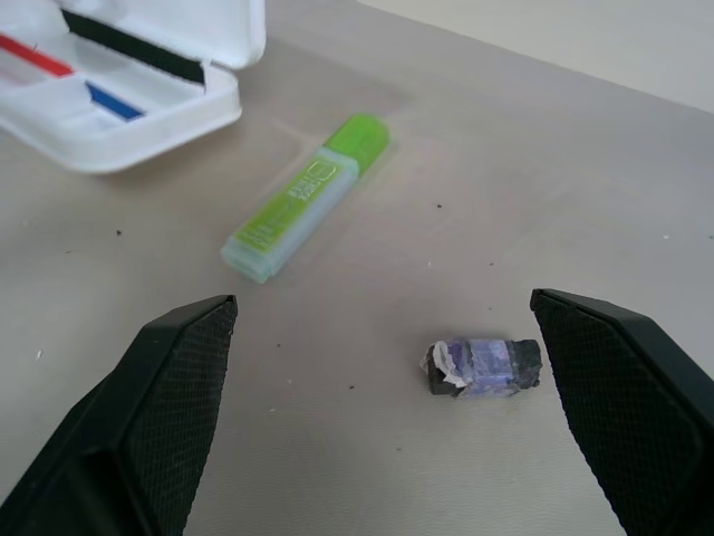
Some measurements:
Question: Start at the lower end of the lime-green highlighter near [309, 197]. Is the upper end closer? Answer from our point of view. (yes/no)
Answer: No.

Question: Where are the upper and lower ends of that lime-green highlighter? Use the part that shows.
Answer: [380, 120] and [239, 273]

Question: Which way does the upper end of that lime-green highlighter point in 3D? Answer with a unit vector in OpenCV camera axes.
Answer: (0.49, -0.68, 0.55)

